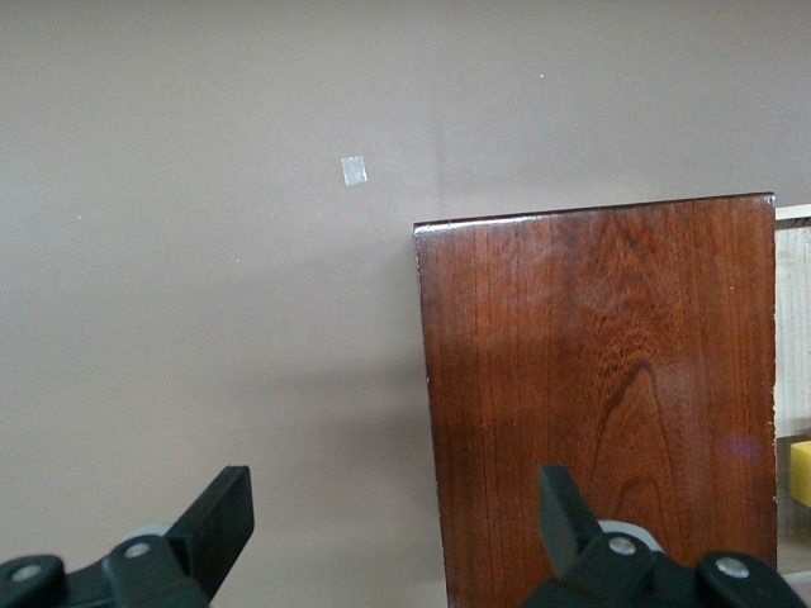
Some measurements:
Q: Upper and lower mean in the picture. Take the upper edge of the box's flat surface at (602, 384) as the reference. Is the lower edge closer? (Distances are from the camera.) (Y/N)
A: N
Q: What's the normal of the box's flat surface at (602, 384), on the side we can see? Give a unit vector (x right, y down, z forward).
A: x=0.00, y=0.10, z=-0.99
